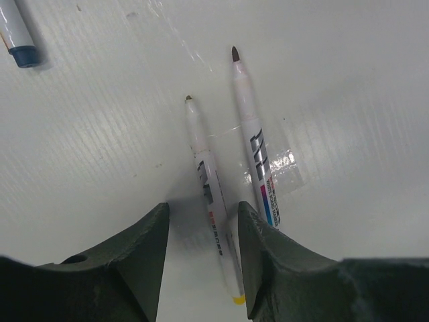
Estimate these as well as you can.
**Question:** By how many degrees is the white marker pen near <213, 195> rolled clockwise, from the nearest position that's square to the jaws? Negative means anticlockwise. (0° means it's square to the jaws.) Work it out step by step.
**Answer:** Ends: upper <187, 96>; lower <241, 304>
Axis, lower to upper (right, down, forward): x=-0.23, y=-0.93, z=-0.28
Fingers: x=0.00, y=-0.73, z=0.68
Result: -15

